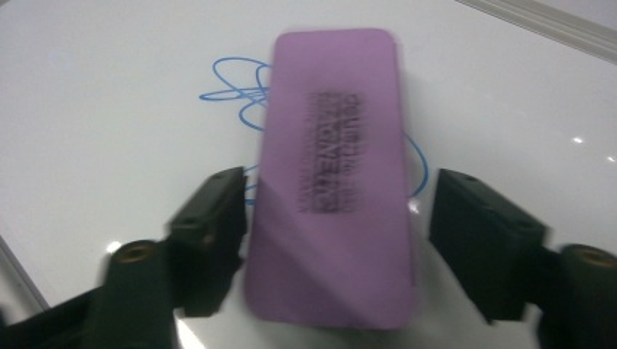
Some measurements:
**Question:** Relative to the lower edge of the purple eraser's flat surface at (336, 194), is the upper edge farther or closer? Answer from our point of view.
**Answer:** farther

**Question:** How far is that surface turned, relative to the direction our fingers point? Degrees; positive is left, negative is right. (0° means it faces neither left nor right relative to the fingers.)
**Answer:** 8

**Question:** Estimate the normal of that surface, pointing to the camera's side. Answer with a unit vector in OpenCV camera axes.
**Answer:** x=-0.10, y=-0.32, z=-0.94

